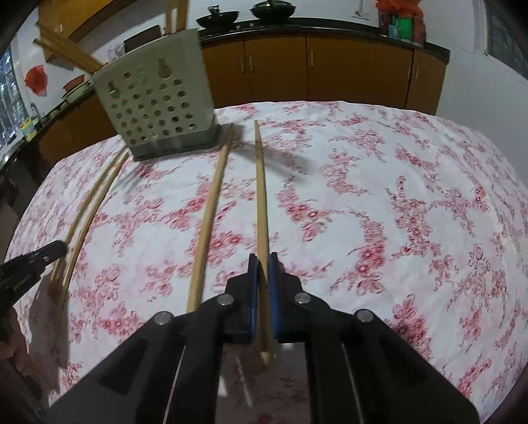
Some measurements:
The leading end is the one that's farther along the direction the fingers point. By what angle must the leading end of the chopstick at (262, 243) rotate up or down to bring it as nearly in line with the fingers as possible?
Turn it 34 degrees down.
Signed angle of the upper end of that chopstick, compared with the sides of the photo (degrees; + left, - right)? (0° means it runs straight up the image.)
2
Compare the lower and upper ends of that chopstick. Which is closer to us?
Lower.
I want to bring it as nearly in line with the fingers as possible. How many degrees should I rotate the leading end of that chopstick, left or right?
Turn it 2 degrees right.
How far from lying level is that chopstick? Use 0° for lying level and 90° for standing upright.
2 degrees.
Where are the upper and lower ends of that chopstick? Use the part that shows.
(259, 120) and (266, 365)
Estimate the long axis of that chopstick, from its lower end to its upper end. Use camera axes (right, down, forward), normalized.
x=-0.03, y=-0.76, z=0.65
